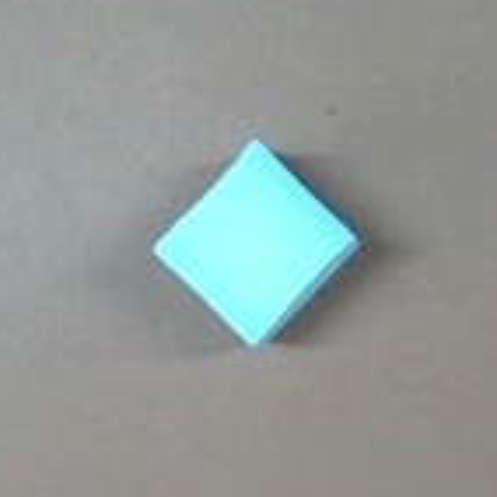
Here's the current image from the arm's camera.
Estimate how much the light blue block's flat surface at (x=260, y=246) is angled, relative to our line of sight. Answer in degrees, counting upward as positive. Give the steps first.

Normal (right, down, forward): [-0.06, -0.06, -1.00]
Result: 3

